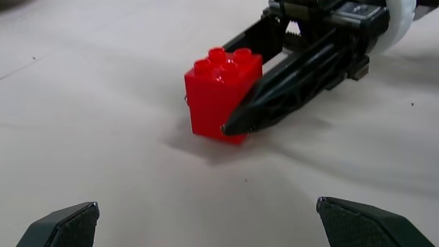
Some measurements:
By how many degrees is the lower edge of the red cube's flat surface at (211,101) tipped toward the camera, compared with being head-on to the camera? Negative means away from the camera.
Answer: -33
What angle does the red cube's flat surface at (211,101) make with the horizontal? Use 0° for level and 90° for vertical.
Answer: 87 deg
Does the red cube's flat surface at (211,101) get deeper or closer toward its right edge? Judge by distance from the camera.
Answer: closer
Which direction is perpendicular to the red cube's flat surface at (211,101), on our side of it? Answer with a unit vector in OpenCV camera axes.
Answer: [-0.39, 0.55, -0.74]
